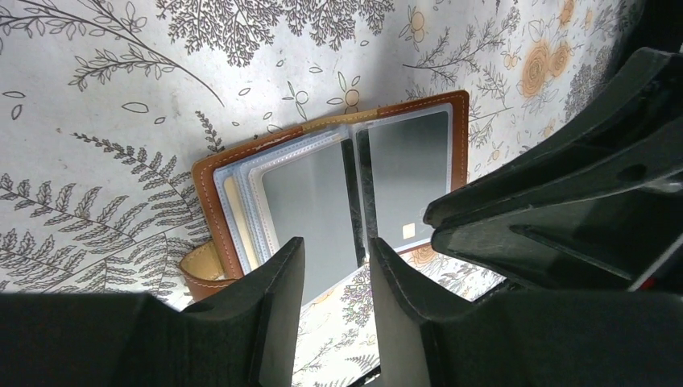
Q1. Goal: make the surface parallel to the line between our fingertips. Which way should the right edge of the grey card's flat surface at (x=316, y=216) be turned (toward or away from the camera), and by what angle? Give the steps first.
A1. Normal (right, down, forward): [0.59, 0.27, -0.76]
Line between the fingertips: [1.00, 0.00, 0.00]
Result: turn it toward the camera by 37°

